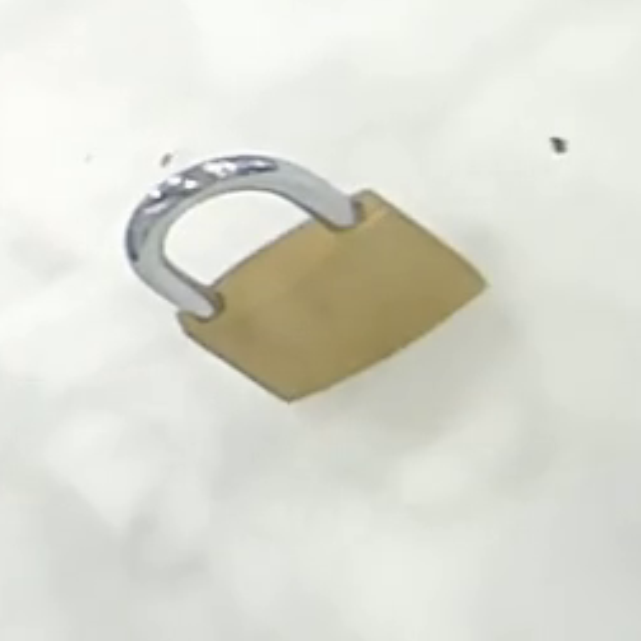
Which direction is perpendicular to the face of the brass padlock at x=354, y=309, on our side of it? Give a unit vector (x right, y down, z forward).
(0.21, 0.63, -0.75)
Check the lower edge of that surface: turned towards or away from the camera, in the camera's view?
Away.
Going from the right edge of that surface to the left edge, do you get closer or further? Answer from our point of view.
Closer.
